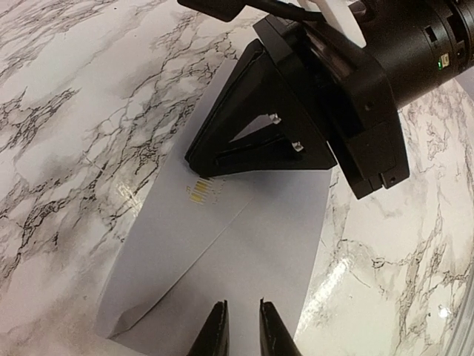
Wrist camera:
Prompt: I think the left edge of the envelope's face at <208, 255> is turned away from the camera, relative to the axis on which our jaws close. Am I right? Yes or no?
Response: No.

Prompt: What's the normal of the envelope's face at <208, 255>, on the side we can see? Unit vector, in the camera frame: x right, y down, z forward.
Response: (0.20, -0.39, -0.90)

